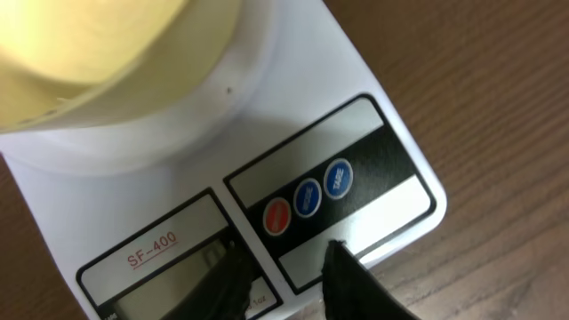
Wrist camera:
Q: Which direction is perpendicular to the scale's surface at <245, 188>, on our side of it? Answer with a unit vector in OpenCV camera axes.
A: x=-0.04, y=0.00, z=-1.00
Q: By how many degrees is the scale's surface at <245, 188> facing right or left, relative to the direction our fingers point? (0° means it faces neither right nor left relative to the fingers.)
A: Left by 2°
